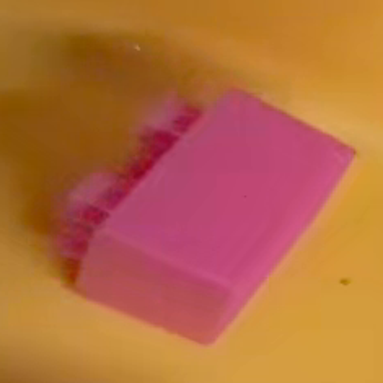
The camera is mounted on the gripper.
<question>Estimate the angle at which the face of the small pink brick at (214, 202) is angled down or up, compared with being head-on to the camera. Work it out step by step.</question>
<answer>Normal (right, down, forward): [0.08, -0.35, -0.93]
Result: 20 deg up</answer>
